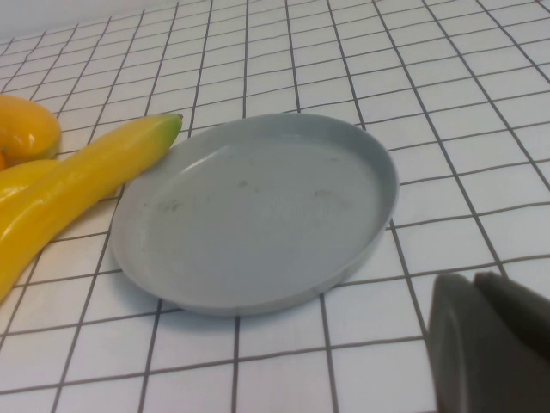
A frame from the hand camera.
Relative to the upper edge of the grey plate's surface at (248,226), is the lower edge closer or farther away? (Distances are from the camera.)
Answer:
closer
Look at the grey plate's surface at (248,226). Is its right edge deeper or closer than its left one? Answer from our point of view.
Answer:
closer
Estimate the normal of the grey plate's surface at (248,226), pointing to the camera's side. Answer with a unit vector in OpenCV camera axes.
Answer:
[-0.18, -0.74, -0.64]
